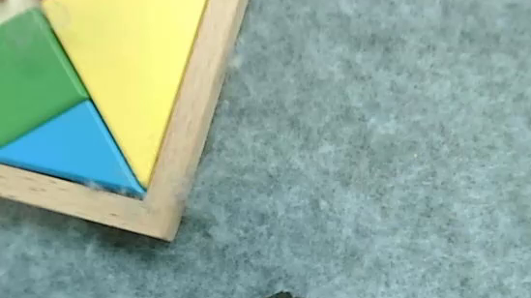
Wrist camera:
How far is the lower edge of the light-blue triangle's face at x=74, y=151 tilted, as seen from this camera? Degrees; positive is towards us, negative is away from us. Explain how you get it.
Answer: Normal (right, down, forward): x=-0.07, y=-0.29, z=-0.95
Result: 17
